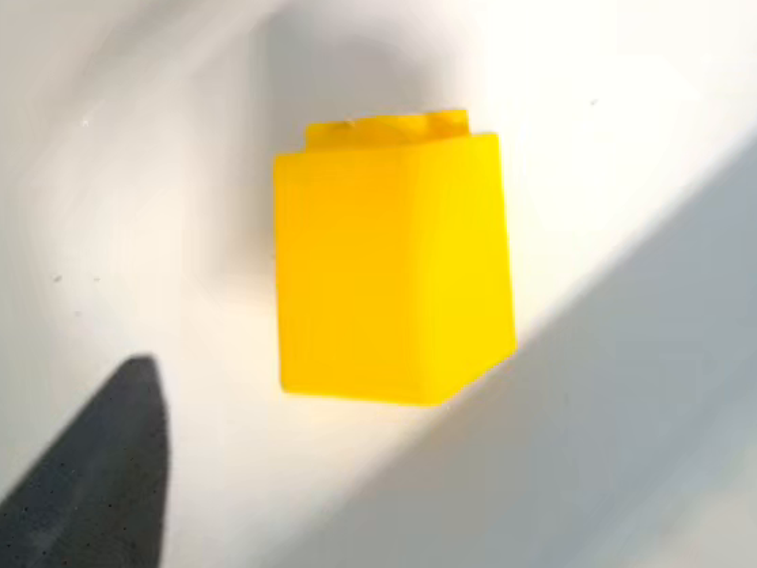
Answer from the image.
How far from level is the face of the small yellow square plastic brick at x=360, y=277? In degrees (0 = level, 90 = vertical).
32°
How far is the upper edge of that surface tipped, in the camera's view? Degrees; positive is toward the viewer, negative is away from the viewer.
14
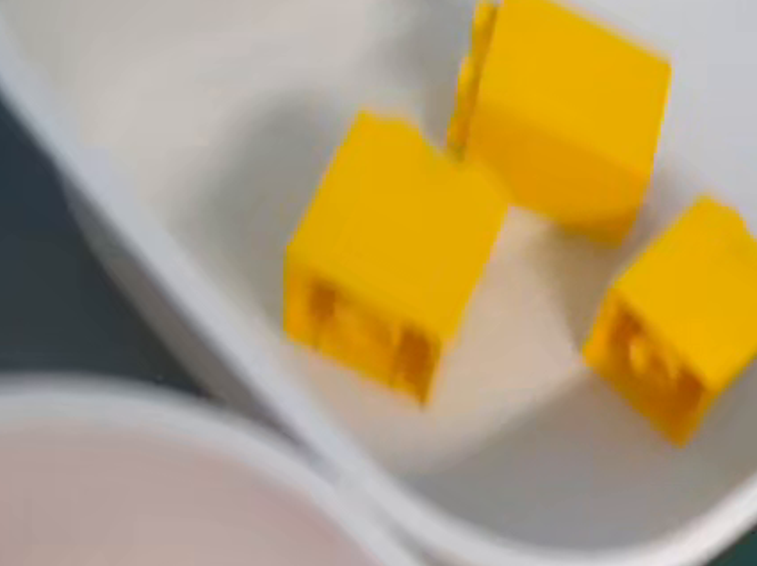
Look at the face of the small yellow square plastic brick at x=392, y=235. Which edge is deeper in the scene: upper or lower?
upper
